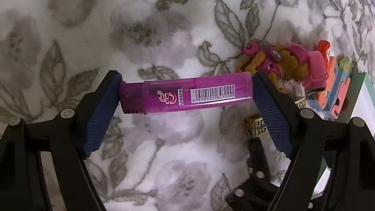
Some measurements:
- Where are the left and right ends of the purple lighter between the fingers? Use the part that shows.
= 119,98 and 252,85
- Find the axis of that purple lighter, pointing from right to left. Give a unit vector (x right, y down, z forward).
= [-0.99, 0.10, -0.04]
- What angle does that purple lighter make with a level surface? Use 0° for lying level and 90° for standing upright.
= 14°
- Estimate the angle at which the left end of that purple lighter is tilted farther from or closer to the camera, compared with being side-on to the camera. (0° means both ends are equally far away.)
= Closer to the camera by 2°
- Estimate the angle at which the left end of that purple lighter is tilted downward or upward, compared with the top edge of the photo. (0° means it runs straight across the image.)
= Downward by 6°
